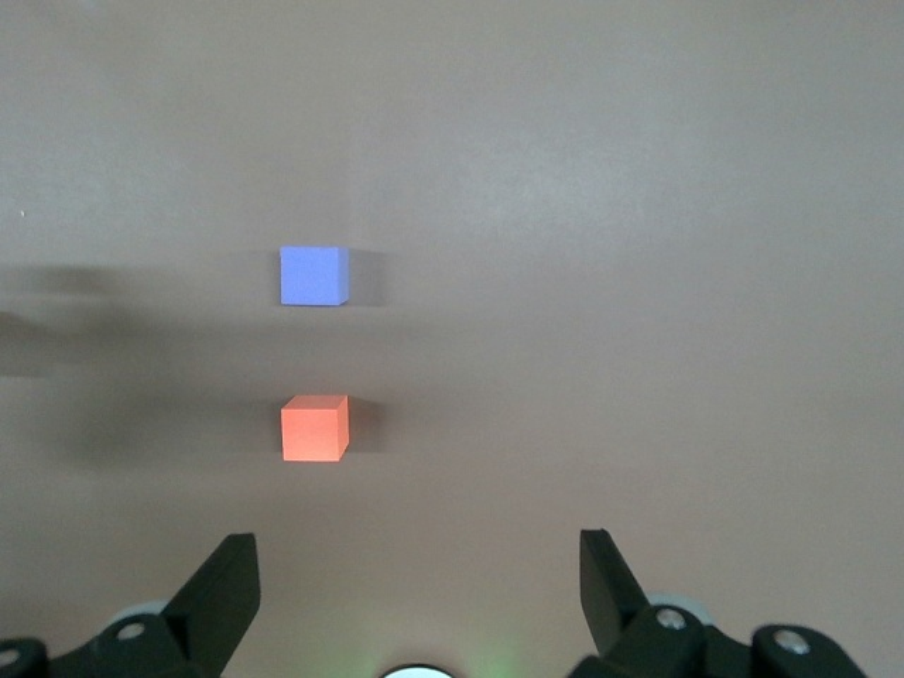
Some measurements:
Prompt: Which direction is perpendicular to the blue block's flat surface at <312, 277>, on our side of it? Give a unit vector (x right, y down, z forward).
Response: (-0.02, 0.21, -0.98)

